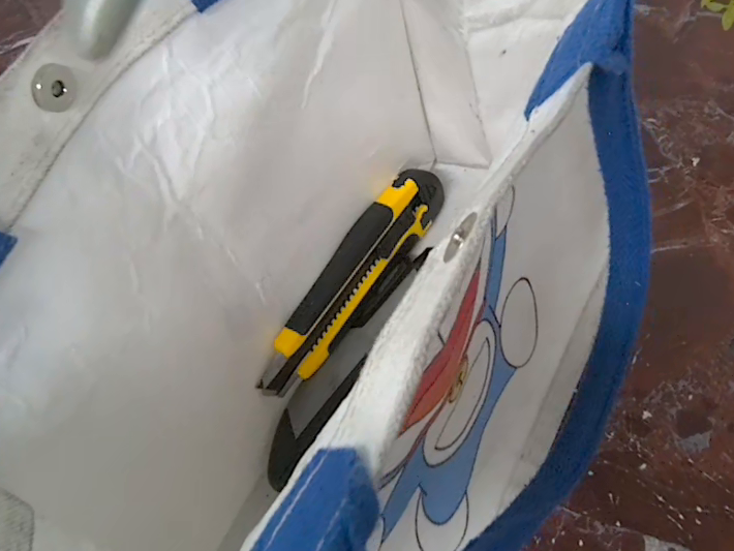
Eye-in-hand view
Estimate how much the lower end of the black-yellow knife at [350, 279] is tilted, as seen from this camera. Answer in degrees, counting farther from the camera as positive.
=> -21
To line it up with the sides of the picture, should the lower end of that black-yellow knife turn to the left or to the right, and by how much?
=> Turn it 38 degrees to the right.
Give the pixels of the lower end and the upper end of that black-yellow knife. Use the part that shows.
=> [264, 391] and [432, 172]
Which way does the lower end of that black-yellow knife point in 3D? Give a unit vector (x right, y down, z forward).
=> [-0.59, 0.72, -0.37]
